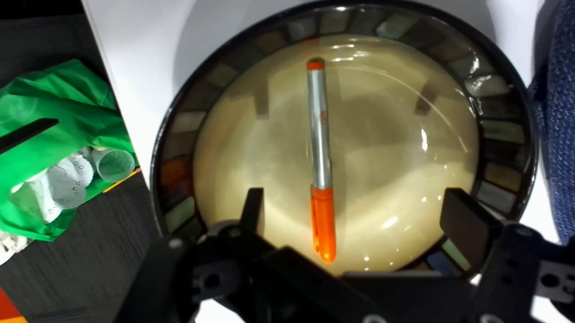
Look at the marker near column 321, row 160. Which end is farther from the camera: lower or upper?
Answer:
Lower
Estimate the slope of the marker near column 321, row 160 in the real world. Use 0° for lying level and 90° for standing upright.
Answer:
2°
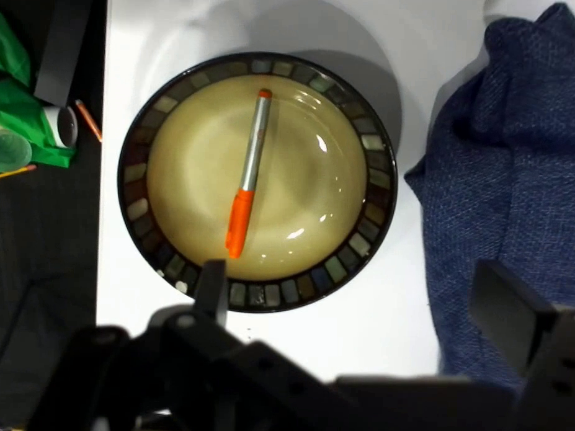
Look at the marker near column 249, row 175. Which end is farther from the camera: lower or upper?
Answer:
Lower
